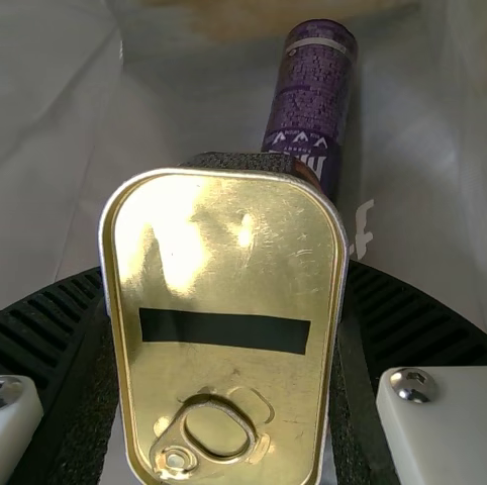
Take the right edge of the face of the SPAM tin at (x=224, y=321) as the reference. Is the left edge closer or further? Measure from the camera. further
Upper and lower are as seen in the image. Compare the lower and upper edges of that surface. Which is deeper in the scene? the lower edge
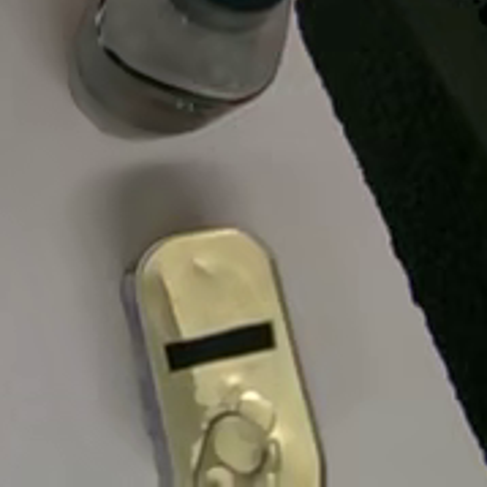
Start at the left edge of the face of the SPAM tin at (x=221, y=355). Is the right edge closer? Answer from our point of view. no
